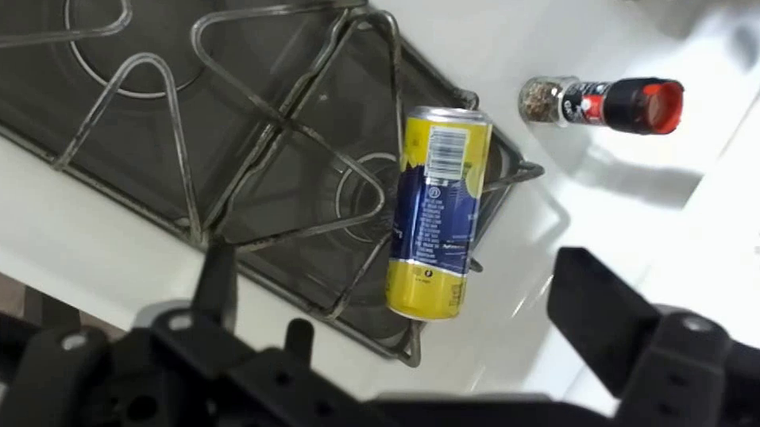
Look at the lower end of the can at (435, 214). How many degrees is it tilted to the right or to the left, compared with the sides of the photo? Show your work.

Ends: lower (425, 321); upper (444, 107)
Result: 5° to the left.

